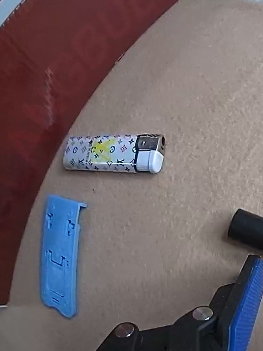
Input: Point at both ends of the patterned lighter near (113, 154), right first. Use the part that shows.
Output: (164, 153) and (62, 156)
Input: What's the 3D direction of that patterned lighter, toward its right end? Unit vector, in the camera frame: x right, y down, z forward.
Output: x=0.85, y=0.01, z=-0.52
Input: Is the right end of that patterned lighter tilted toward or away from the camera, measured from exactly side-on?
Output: Toward
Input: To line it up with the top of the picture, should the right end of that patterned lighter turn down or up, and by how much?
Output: Turn it 2 degrees down
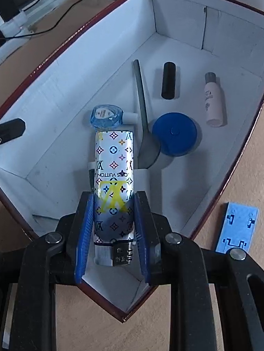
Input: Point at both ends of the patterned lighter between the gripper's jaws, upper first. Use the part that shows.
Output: (113, 129) and (115, 266)
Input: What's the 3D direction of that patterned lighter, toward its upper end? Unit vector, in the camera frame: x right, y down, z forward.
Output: x=-0.03, y=-0.99, z=0.10
